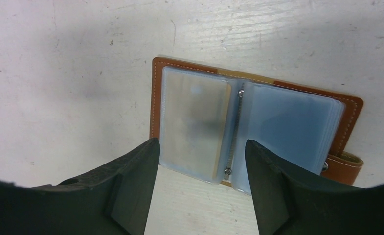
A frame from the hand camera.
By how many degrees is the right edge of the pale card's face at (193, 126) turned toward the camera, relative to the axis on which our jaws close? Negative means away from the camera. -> 22
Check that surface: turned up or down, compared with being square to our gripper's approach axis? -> Up
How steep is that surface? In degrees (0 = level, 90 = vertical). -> 3°
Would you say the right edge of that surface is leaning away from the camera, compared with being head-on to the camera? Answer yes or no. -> No
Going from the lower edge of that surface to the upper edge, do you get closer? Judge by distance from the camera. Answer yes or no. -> Yes
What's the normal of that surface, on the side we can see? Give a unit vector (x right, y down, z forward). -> x=-0.43, y=0.31, z=-0.85
